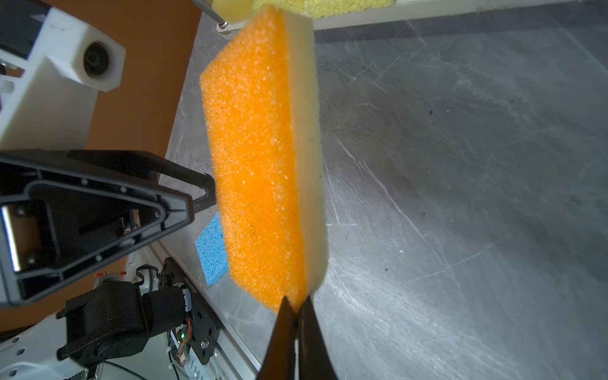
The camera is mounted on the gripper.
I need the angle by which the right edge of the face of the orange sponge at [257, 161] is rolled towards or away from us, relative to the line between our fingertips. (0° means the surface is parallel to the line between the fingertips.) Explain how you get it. Normal (right, down, forward): (-0.73, 0.18, -0.66)
Line between the fingertips: (1.00, 0.00, 0.04)
Result: 49° towards us
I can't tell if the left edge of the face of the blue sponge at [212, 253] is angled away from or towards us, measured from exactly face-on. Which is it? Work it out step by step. Normal (right, down, forward): (-0.55, -0.08, -0.83)
Result: away from us
